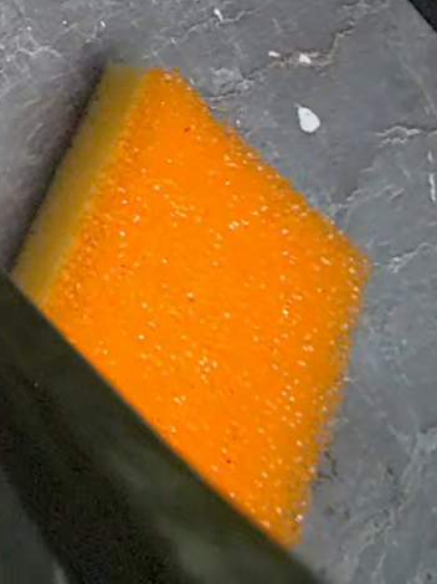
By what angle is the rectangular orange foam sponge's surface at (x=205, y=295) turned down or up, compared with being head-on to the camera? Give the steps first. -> Normal (right, down, forward): [0.73, 0.03, -0.68]
Result: Down by 3 degrees.
